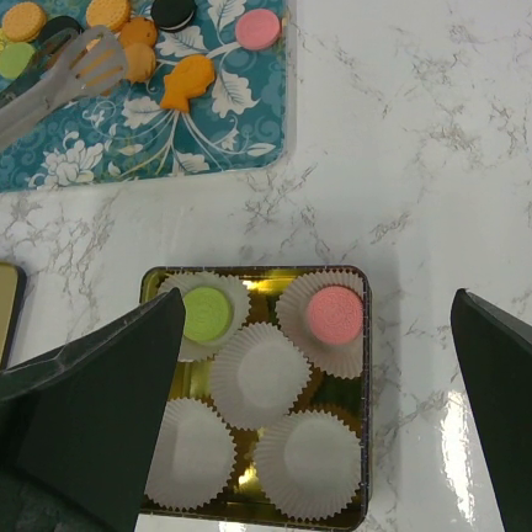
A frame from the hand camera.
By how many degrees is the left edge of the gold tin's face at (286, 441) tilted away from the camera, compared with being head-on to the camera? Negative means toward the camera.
14
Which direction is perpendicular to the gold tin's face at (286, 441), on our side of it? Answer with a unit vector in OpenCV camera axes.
[-0.29, -0.21, -0.93]
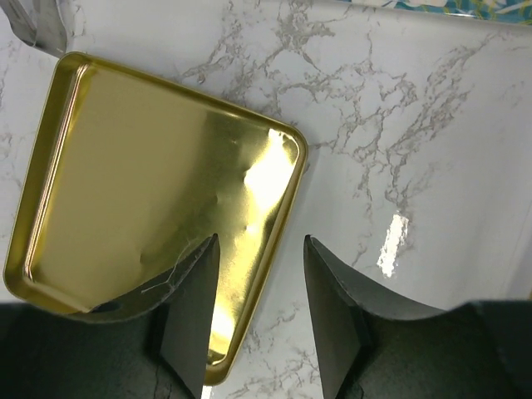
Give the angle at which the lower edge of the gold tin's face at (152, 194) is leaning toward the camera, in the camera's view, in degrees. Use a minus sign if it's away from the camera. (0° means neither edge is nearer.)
-5
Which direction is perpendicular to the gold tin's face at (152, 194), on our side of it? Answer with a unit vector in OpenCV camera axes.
[-0.19, 0.09, -0.98]
